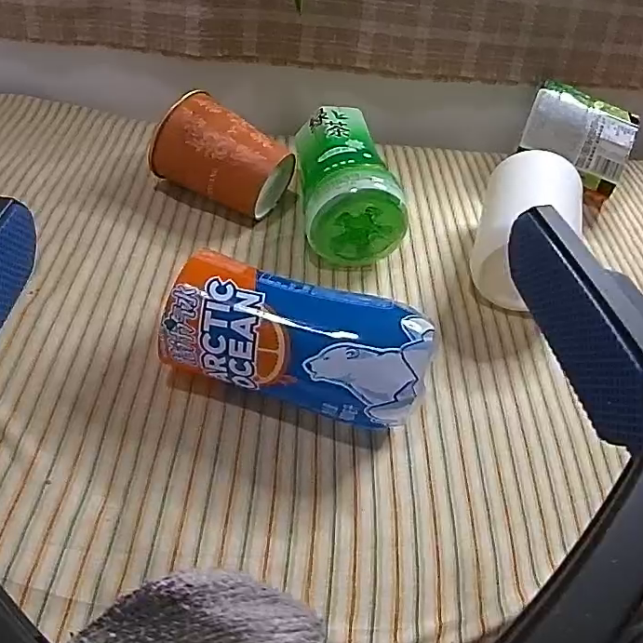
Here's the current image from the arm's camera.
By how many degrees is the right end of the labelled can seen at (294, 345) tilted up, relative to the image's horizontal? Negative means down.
-17
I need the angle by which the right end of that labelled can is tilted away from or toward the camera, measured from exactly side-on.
Toward the camera by 7°
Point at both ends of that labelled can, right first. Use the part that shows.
(427, 380) and (165, 299)
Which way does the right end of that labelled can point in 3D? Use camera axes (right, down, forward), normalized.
(0.95, 0.30, -0.08)
